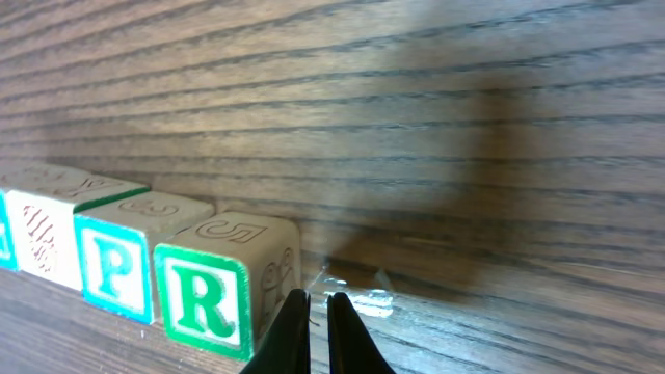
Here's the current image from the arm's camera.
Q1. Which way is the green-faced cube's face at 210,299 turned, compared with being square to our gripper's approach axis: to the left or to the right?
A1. left

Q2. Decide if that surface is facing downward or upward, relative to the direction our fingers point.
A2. up

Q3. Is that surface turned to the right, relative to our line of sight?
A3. no

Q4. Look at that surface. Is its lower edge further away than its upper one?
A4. yes

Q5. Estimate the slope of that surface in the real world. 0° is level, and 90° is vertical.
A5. 3 degrees

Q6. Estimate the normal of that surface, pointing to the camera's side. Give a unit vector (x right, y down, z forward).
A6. x=-0.30, y=0.21, z=-0.93

